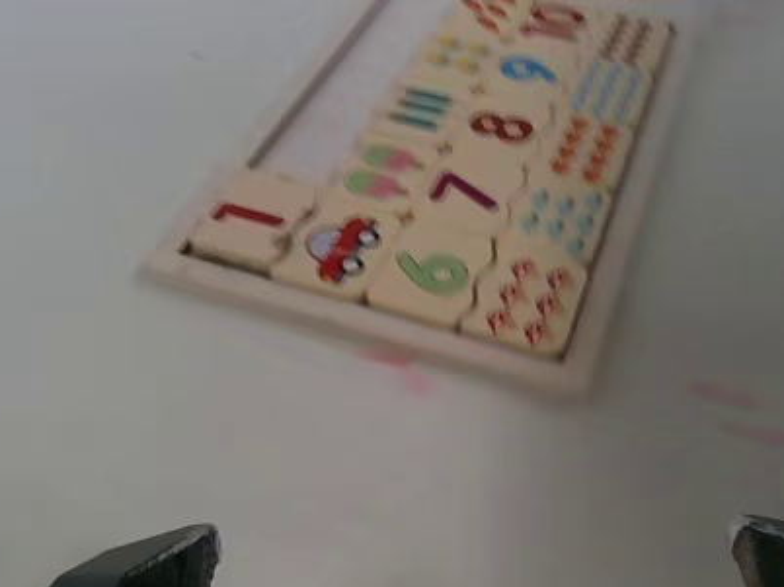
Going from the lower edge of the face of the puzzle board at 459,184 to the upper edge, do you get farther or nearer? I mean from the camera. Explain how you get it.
Normal (right, down, forward): [0.02, -0.72, -0.69]
Result: Farther
